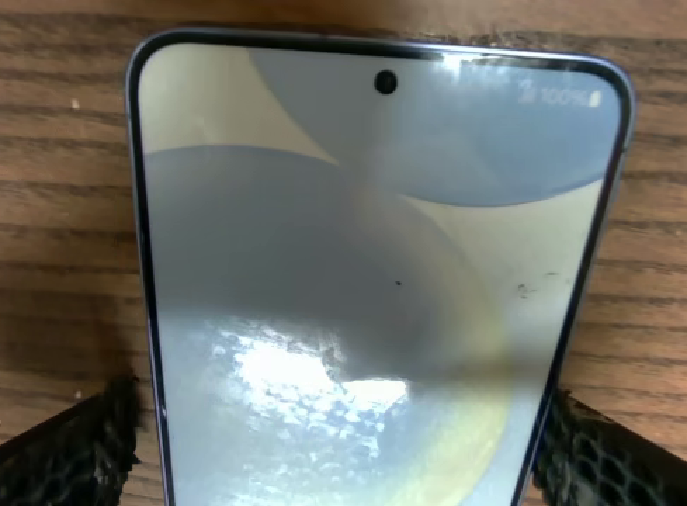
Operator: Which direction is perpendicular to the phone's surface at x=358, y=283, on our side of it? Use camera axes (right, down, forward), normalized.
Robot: (0.02, 0.35, -0.94)
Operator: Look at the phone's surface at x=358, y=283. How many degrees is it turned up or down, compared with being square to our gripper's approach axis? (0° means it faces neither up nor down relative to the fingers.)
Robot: up by 6 degrees
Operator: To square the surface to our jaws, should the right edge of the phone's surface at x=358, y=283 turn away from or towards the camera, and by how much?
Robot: turn it towards the camera by 1 degree
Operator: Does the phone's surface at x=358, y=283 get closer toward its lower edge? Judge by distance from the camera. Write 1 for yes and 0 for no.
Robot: 0
